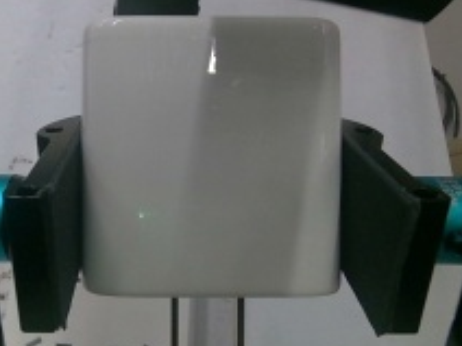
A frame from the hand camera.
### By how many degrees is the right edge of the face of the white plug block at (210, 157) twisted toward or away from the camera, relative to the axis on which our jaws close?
0 degrees

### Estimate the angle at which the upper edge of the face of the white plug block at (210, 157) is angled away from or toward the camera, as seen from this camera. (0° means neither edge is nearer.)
toward the camera by 1 degree

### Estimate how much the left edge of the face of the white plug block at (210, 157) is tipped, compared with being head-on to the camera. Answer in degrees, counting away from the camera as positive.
-6

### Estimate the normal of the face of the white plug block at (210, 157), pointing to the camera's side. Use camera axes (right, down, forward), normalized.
[0.14, 0.05, -0.99]

